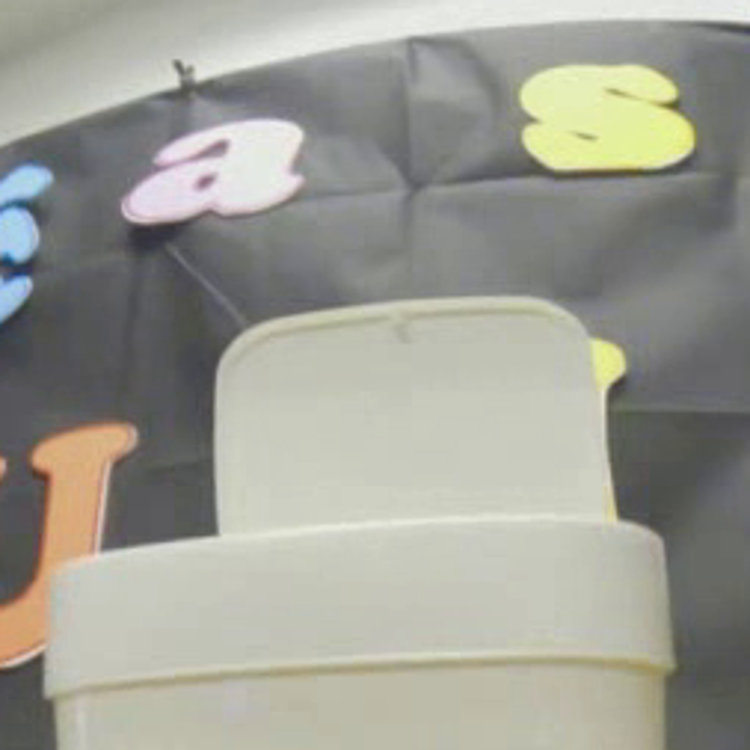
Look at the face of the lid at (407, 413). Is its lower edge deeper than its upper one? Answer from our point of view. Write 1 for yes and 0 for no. 0
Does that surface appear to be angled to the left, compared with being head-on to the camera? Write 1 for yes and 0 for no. 1
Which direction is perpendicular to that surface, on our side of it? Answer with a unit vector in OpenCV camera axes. (-0.19, -0.42, -0.89)
